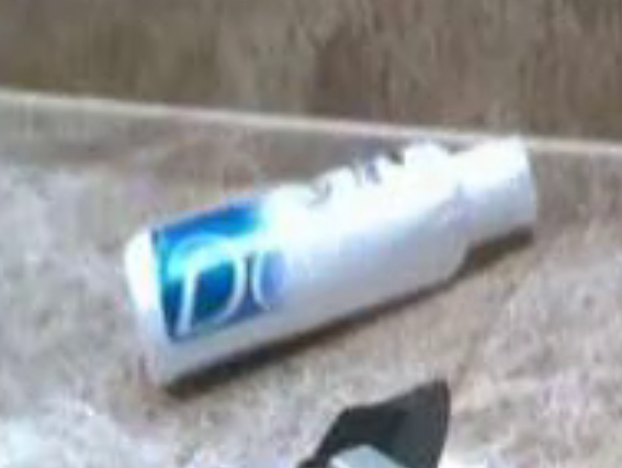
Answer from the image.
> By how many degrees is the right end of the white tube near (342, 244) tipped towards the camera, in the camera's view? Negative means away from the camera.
-10
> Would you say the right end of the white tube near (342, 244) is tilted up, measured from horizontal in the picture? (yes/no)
Yes
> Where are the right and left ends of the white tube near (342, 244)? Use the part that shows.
(531, 177) and (133, 319)
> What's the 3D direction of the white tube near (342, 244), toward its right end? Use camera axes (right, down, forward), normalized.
x=0.96, y=-0.25, z=0.14
